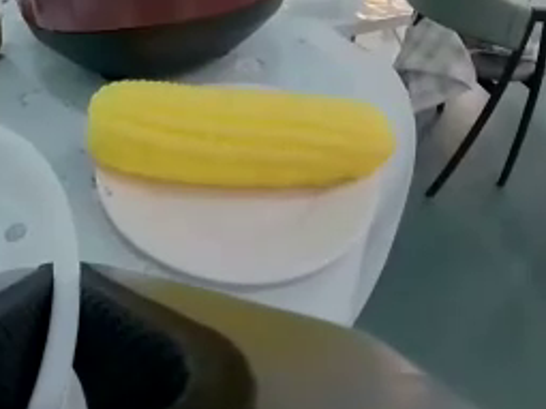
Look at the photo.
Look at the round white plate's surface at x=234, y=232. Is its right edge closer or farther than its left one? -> farther
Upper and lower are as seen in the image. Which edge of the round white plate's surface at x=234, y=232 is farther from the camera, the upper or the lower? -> the upper edge
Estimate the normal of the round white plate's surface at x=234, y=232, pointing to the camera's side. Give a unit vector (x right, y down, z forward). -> [0.18, -0.61, -0.77]
